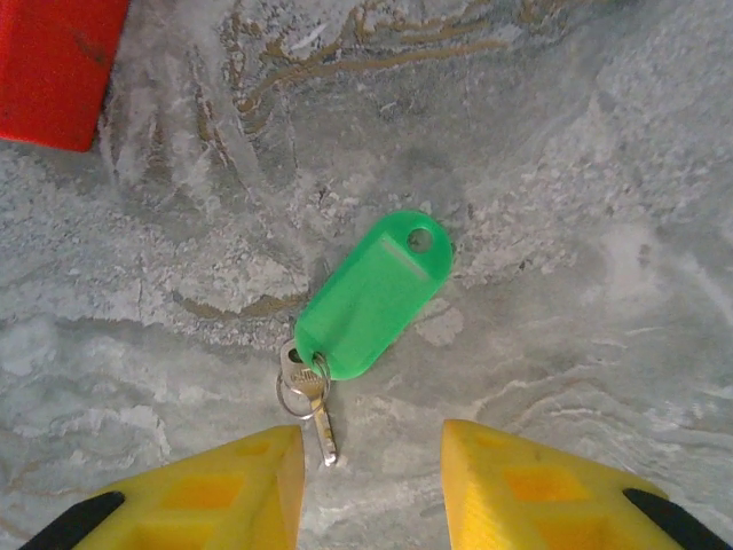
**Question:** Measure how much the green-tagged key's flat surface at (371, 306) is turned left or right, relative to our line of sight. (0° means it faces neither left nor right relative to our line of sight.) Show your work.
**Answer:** Normal (right, down, forward): (-0.16, 0.13, -0.98)
Result: 9° left

